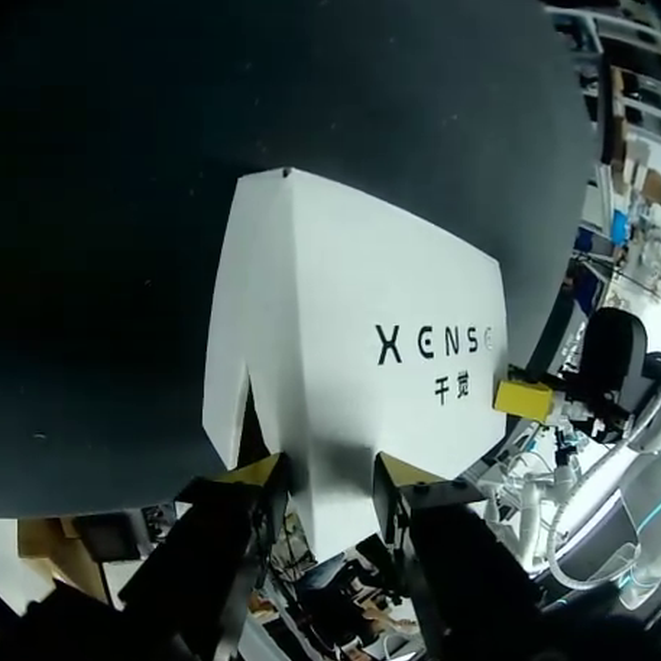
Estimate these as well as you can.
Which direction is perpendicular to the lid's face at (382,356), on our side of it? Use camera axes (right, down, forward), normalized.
x=0.62, y=-0.03, z=-0.78

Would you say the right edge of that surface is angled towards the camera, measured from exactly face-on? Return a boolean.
False

